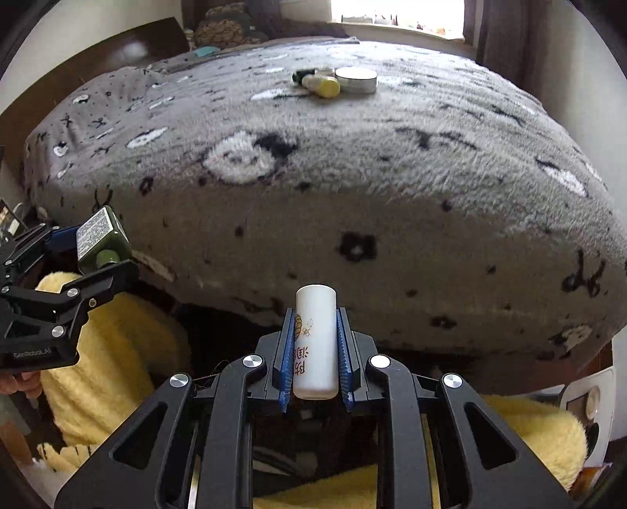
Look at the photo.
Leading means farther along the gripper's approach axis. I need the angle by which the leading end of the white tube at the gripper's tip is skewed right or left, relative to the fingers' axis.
Right by 3°.
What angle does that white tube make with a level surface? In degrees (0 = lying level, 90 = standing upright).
9°.
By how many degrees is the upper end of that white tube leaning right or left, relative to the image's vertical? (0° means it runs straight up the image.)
Right by 3°.
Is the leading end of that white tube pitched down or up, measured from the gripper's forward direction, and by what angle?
Up by 32°.
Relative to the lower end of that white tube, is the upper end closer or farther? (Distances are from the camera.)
Farther.
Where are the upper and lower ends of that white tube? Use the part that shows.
(x=318, y=284) and (x=312, y=399)
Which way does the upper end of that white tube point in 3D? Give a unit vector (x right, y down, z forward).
(0.05, -0.72, 0.69)
